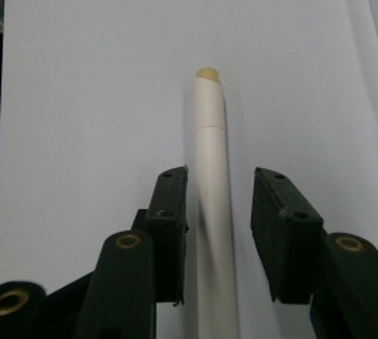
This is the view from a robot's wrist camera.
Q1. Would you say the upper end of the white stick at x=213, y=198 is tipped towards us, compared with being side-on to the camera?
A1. No

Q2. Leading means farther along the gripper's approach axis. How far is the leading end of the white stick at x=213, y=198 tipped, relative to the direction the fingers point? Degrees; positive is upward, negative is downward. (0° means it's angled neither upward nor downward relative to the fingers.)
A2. 56

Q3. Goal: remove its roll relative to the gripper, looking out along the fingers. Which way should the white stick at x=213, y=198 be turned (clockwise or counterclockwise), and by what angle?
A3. Turn it CW by 2 degrees

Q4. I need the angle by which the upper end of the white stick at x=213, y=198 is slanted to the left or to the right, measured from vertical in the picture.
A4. Left by 3 degrees

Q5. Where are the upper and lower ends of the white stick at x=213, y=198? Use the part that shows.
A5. x=206, y=68 and x=221, y=338

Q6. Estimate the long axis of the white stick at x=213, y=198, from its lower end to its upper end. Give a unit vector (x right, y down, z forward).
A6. x=-0.03, y=-0.95, z=0.30

